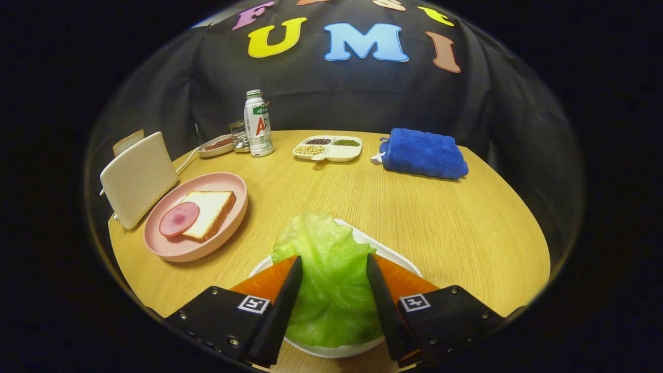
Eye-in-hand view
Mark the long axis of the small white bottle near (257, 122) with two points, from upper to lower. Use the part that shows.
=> (253, 89) and (263, 155)
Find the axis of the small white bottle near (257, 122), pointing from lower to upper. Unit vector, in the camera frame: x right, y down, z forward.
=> x=-0.05, y=-0.86, z=-0.51
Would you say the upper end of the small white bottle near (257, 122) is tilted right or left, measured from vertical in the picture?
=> left
